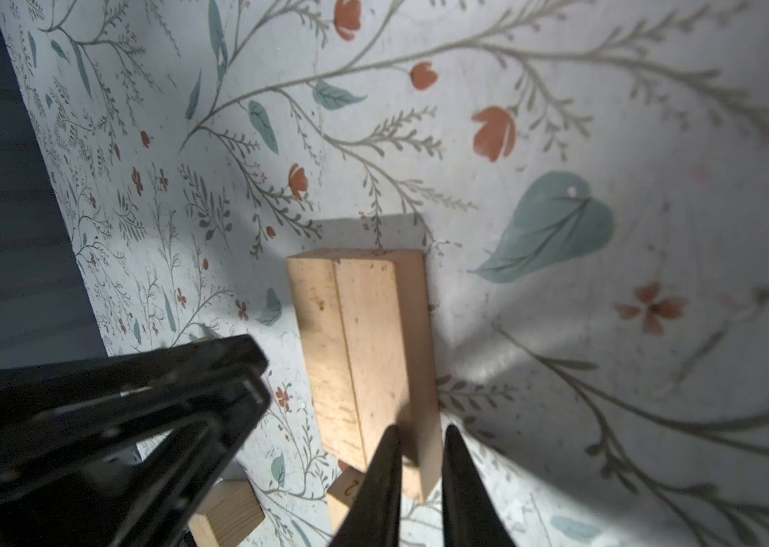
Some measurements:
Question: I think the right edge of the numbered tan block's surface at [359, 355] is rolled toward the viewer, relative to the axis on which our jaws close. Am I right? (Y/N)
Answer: Y

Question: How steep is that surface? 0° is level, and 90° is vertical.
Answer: 1 deg

